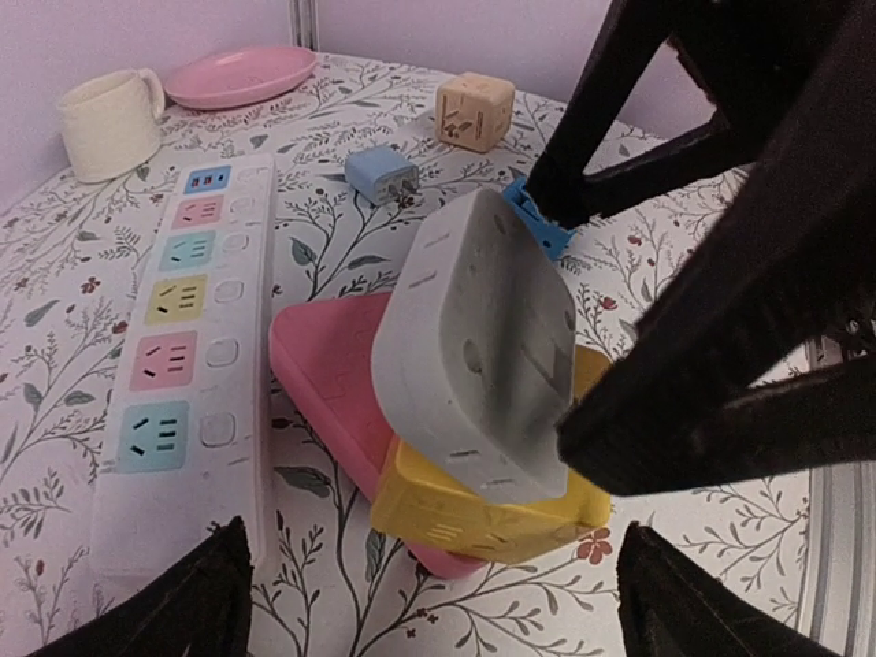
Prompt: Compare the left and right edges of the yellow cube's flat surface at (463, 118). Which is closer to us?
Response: Right

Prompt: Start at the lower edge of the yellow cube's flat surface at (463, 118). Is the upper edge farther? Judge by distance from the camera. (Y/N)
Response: N

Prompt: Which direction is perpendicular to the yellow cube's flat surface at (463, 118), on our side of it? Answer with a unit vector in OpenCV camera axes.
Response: [-0.45, 0.64, -0.62]

